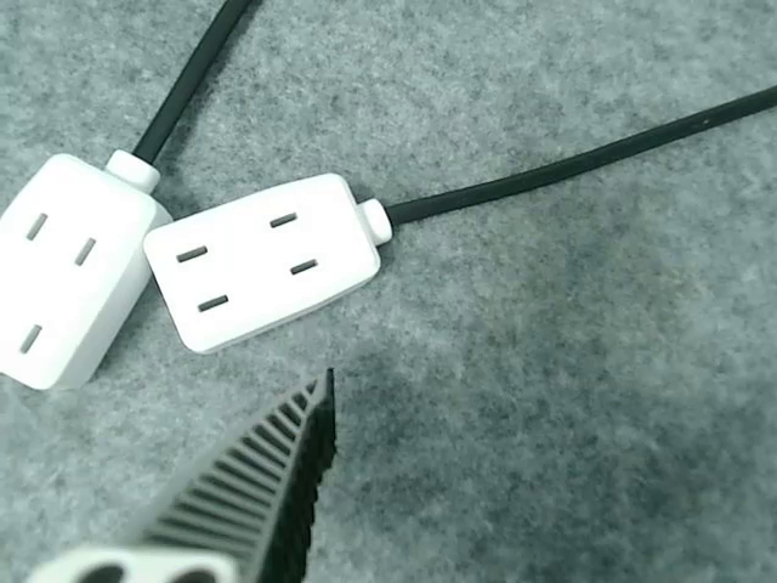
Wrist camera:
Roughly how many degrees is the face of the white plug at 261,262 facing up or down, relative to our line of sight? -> up by 10°
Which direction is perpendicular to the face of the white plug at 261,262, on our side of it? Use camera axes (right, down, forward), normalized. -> (0.22, -0.13, -0.97)
